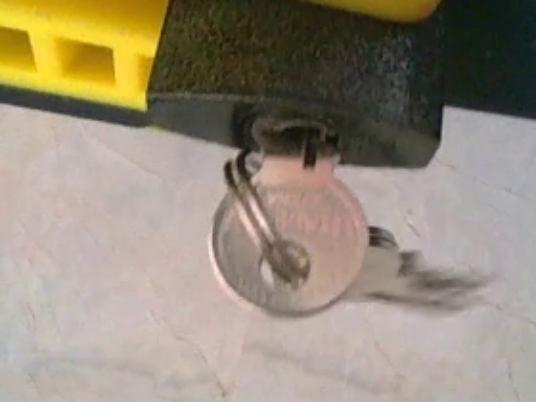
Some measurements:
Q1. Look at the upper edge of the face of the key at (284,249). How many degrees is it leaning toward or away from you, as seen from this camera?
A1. 10 degrees toward me

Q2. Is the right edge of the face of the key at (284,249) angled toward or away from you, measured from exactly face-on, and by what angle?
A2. 5 degrees toward me

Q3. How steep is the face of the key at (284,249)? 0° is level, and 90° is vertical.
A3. 45 degrees

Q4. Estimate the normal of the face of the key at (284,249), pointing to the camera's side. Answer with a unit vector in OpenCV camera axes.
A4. x=-0.11, y=0.11, z=-0.99

